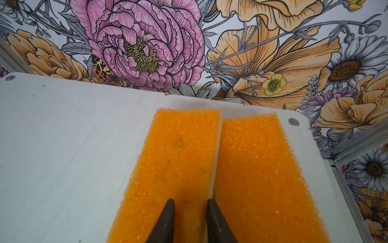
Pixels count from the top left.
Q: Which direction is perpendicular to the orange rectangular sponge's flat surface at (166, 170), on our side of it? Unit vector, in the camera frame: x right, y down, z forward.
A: x=-0.09, y=-0.63, z=-0.77
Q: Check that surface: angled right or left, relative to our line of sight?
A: left
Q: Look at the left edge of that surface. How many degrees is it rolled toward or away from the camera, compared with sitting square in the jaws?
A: 7° away from the camera
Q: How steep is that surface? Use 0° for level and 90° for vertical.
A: 5°
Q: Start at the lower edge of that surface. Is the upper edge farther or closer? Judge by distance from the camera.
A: farther
